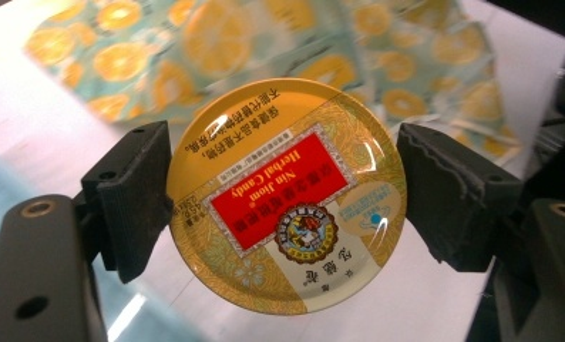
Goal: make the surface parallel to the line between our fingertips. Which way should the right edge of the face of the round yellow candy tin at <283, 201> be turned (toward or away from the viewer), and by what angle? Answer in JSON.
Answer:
{"turn": "away", "degrees": 1}
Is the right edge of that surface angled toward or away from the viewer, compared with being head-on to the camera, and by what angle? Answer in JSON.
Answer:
{"direction": "away", "degrees": 3}
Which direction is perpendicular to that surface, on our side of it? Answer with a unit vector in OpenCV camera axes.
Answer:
[0.04, 0.03, -1.00]
